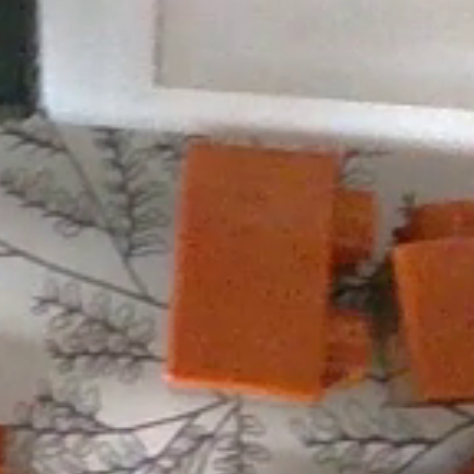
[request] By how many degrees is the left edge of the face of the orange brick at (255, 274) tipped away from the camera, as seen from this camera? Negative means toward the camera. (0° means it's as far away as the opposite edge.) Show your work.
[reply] Normal (right, down, forward): [0.01, -0.17, -0.99]
Result: -1
